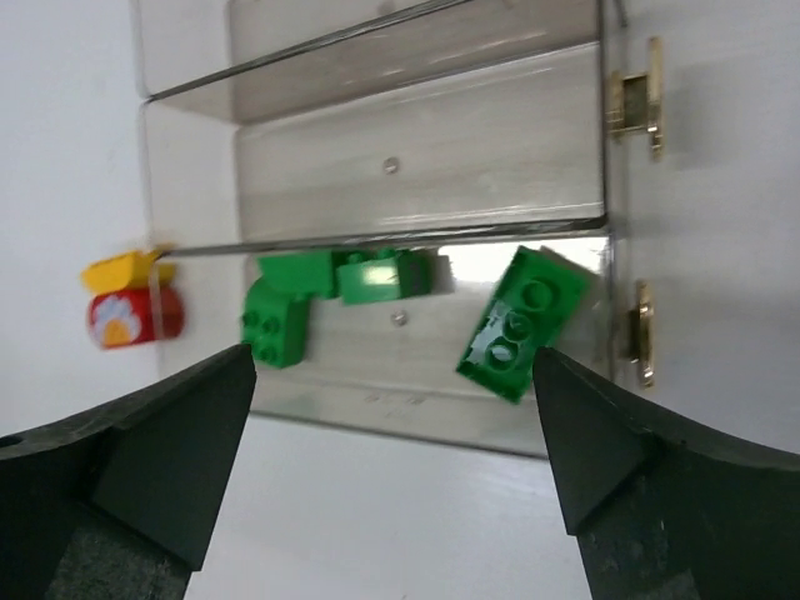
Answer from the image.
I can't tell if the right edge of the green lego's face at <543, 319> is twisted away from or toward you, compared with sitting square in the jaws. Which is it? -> toward me
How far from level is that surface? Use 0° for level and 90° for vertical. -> 1°
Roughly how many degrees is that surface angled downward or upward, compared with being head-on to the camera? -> downward by 6°
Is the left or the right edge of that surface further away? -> the left edge
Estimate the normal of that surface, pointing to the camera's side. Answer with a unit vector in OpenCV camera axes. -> (-0.50, 0.07, -0.86)
